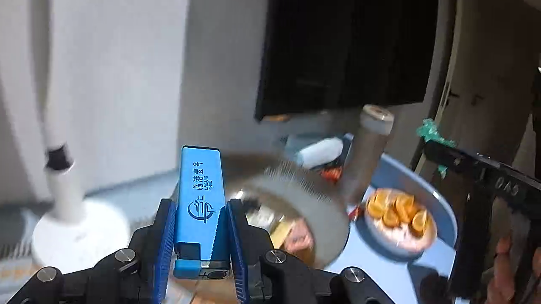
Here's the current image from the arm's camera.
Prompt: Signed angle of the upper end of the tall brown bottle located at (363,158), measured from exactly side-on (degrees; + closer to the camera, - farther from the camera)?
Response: 24

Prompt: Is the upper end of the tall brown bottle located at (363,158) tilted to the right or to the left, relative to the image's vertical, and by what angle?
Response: To the right by 21 degrees.

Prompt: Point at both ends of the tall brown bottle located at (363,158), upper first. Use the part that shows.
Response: (380,107) and (341,209)

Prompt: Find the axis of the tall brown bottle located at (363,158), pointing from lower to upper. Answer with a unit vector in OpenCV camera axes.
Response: (0.19, -0.87, -0.46)

